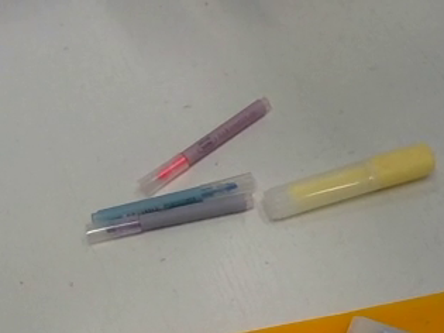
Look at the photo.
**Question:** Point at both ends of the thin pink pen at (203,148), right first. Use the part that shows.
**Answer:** (269,101) and (140,193)

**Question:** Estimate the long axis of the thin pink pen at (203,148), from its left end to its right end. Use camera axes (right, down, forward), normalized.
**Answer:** x=0.77, y=-0.54, z=0.33

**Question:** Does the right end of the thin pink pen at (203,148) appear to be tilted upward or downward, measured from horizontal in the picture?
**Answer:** up

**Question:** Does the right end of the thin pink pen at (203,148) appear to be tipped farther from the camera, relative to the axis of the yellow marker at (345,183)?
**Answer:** yes

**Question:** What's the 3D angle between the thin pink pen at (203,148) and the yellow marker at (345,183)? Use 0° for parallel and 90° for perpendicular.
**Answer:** 26 deg

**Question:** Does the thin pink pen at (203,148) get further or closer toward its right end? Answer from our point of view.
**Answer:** further

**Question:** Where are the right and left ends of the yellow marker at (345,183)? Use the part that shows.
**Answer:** (434,156) and (263,209)

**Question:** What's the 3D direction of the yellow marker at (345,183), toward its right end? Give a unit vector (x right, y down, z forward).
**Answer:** x=0.95, y=-0.30, z=-0.01

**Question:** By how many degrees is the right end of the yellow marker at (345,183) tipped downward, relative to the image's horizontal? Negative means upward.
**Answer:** -17

